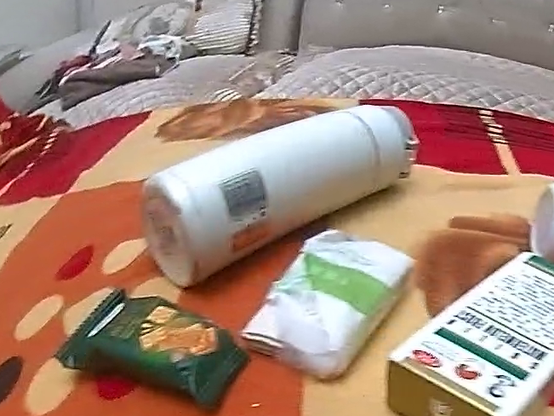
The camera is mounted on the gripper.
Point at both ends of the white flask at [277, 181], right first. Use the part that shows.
[413, 131] and [148, 247]
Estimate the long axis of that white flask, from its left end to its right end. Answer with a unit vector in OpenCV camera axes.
x=0.77, y=-0.35, z=0.53
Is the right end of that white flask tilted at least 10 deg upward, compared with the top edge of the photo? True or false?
true
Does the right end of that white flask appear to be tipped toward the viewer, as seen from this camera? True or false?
false
